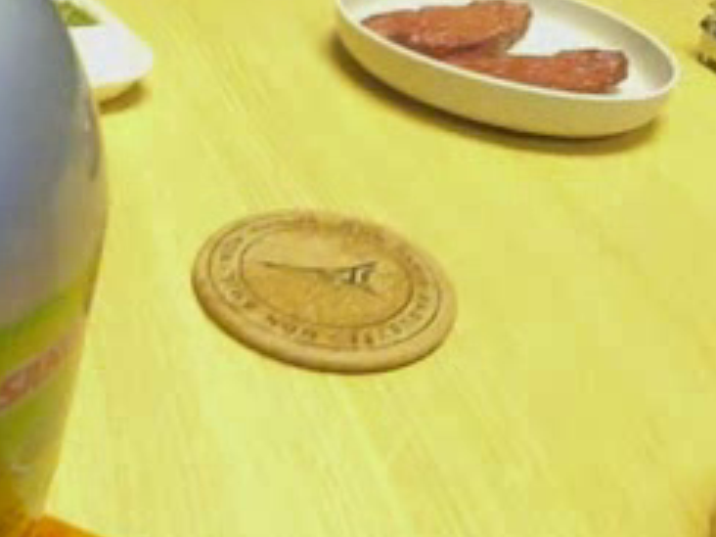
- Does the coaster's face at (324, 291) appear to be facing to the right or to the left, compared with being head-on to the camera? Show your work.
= Normal (right, down, forward): [0.22, -0.81, -0.54]
Result: Right
